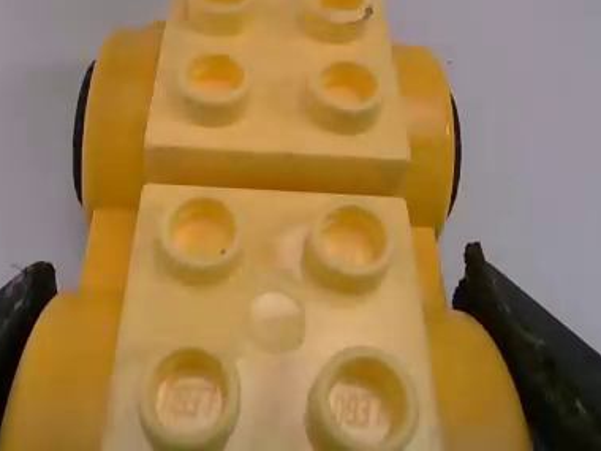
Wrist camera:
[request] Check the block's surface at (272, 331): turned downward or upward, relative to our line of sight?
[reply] upward
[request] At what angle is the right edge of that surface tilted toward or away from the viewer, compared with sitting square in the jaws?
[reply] away from the viewer by 2°
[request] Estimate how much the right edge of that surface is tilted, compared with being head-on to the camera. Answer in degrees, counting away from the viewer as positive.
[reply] 4
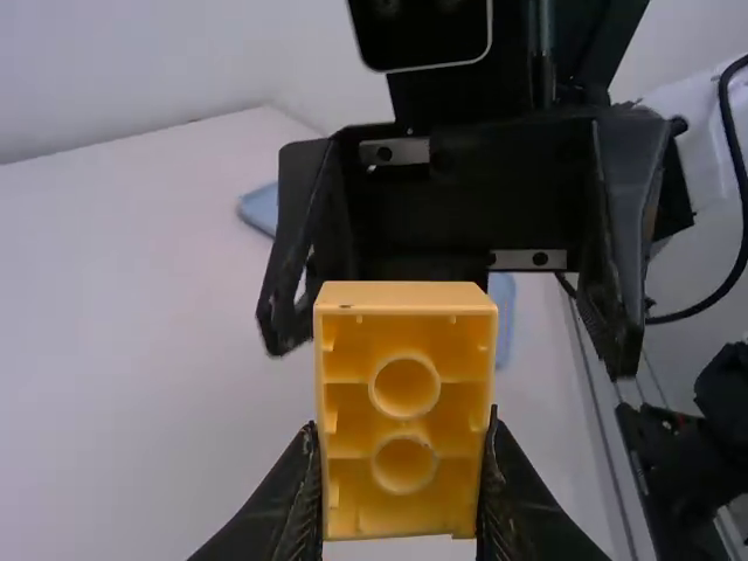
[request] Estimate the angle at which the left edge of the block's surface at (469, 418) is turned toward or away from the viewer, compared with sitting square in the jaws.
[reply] toward the viewer by 2°
